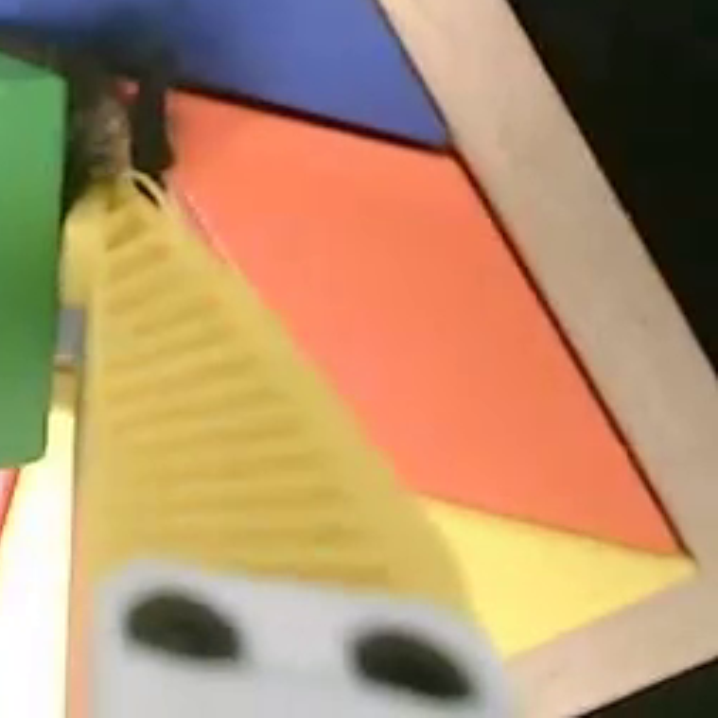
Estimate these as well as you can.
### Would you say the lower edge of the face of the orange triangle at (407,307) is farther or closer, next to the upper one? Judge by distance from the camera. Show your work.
Normal (right, down, forward): (0.27, 0.41, -0.87)
Result: farther

